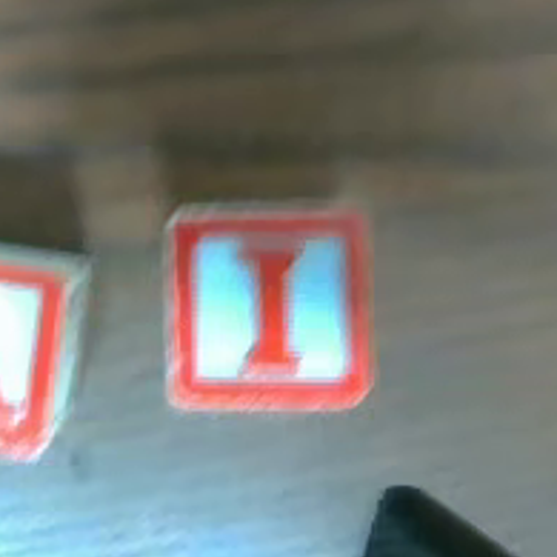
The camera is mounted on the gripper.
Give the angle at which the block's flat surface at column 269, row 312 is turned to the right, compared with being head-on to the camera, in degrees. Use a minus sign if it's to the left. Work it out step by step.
Normal (right, down, forward): x=0.08, y=0.09, z=-0.99
Result: 4
